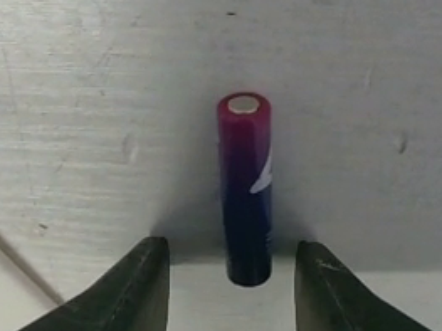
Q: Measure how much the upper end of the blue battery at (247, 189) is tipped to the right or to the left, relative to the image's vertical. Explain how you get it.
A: Ends: upper (245, 93); lower (249, 286)
Result: to the left by 1 deg
